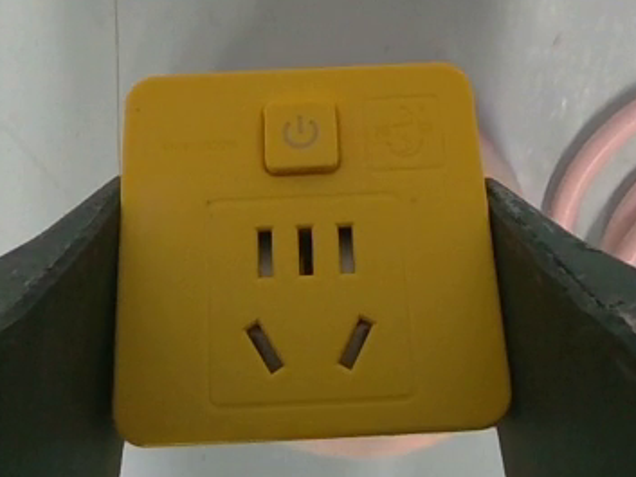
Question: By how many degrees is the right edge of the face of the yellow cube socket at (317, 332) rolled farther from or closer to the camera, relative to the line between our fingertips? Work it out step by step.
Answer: Normal (right, down, forward): x=-0.02, y=-0.08, z=-1.00
Line between the fingertips: x=1.00, y=0.00, z=0.01
Result: Closer to the camera by 2°

